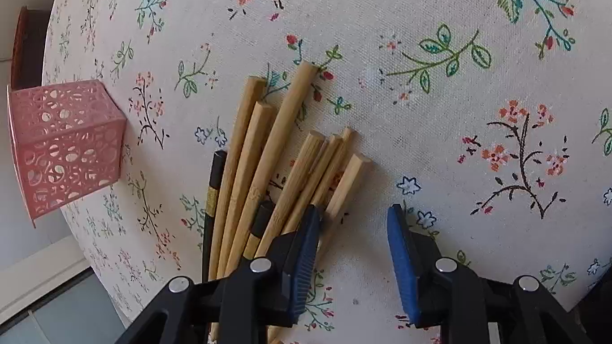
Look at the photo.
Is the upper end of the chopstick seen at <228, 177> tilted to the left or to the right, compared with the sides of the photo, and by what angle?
12° right.
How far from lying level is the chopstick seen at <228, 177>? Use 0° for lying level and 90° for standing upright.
1°.
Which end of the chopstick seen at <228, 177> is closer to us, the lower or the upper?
Upper.
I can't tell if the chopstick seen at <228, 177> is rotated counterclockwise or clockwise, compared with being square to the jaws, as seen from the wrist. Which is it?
CW.
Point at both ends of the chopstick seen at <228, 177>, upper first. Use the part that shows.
<256, 76> and <212, 279>
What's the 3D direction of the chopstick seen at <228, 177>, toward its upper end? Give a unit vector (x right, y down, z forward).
(0.32, -0.85, -0.42)
